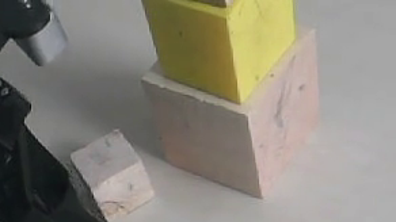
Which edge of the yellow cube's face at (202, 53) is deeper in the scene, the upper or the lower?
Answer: the lower edge
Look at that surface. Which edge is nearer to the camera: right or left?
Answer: the right edge
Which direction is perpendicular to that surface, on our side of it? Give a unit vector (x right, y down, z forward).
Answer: x=-0.55, y=0.66, z=-0.51
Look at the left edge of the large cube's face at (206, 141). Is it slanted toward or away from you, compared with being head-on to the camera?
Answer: away from me
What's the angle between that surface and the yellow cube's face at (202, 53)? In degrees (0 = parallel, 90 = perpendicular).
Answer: 0°
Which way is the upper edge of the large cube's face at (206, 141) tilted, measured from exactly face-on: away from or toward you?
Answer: toward me
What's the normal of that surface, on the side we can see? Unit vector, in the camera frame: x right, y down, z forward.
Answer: x=-0.55, y=0.66, z=-0.51
